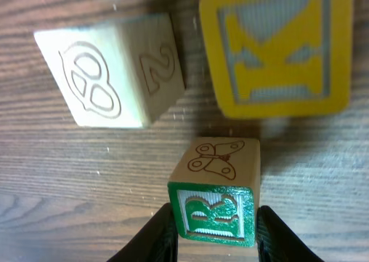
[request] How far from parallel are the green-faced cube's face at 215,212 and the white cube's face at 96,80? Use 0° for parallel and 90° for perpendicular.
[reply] 8°.
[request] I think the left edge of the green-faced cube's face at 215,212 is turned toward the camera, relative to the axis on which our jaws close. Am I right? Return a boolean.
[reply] False
